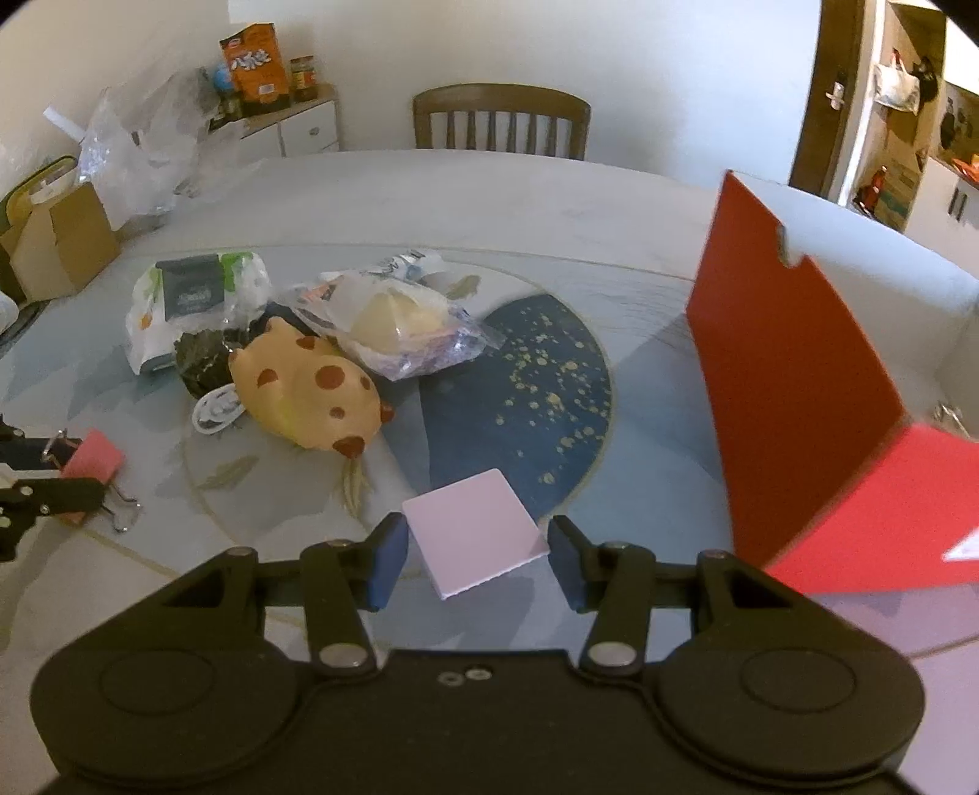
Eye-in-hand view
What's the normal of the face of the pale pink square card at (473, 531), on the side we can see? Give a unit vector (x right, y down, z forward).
x=0.03, y=-0.71, z=-0.70
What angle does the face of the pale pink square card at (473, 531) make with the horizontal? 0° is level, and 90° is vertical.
1 deg
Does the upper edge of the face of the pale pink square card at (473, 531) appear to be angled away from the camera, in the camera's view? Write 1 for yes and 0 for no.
1
